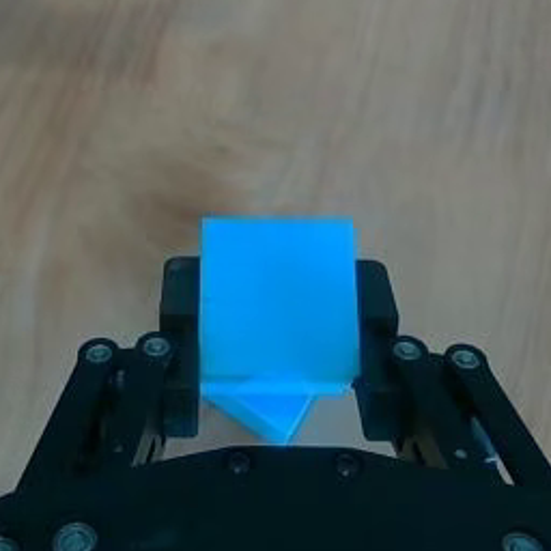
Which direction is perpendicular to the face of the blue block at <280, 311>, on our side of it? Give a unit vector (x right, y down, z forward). x=0.06, y=-0.20, z=-0.98
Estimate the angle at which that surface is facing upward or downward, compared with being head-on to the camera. Up by 9 deg.
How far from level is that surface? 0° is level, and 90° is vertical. 5 deg.
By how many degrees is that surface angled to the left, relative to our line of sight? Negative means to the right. -4
